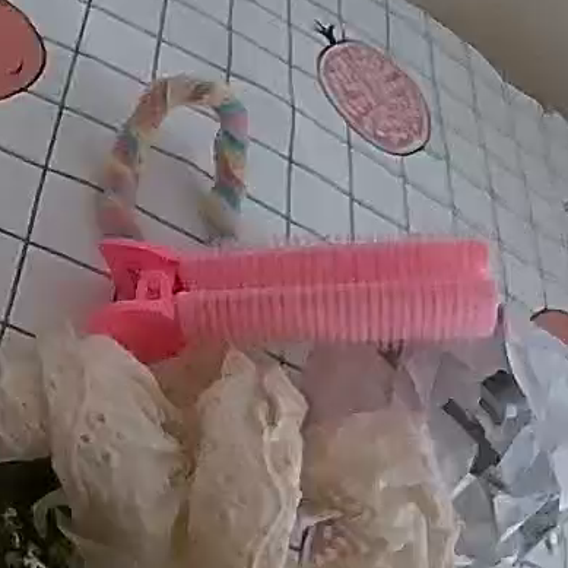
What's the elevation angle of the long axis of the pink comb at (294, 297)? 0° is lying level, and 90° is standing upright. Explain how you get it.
Ends: right (498, 294); left (88, 304)
Axis, left to right (right, down, forward): (1.00, -0.04, -0.03)
Up: (0.58, -0.48, -0.65)
Result: 38°

